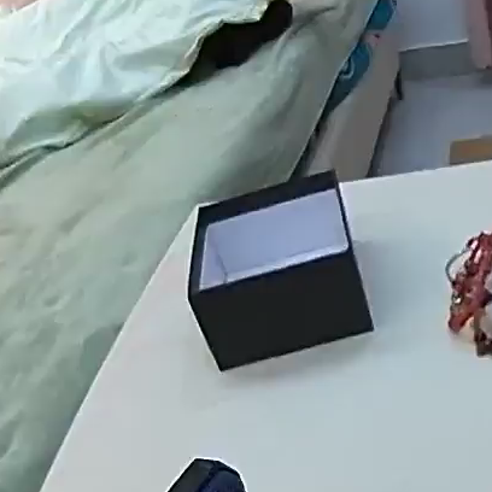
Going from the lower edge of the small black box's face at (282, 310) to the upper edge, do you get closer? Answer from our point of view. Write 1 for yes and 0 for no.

1

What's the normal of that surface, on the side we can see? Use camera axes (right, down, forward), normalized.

x=-0.02, y=0.46, z=-0.89

